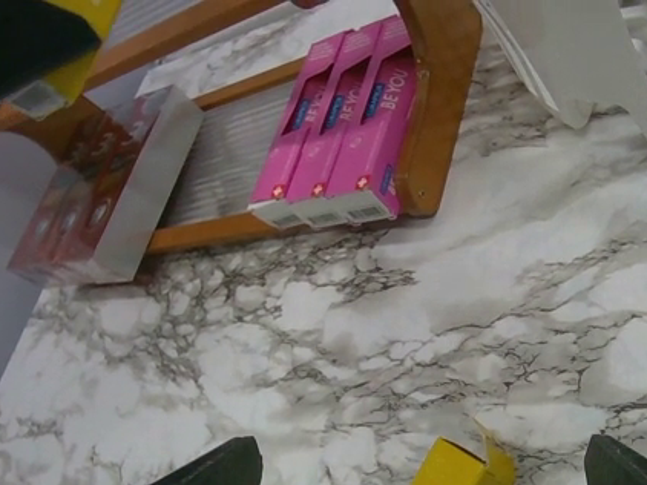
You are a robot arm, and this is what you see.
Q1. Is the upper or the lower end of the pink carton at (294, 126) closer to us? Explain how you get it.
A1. Ends: upper (333, 26); lower (259, 219)
Axis, lower to upper (right, down, forward): (0.29, -0.83, 0.48)
Result: the lower end

